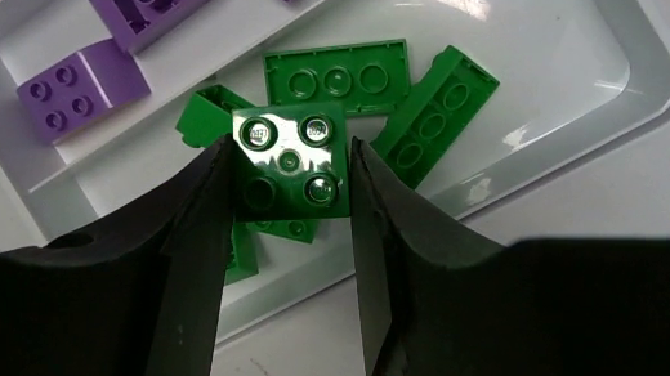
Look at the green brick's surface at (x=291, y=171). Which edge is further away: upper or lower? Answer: lower
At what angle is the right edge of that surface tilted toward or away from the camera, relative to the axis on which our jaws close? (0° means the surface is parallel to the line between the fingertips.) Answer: toward by 3°
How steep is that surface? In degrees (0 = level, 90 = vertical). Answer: 11°
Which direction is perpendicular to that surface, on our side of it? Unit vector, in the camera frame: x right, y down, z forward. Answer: x=-0.01, y=0.18, z=-0.98
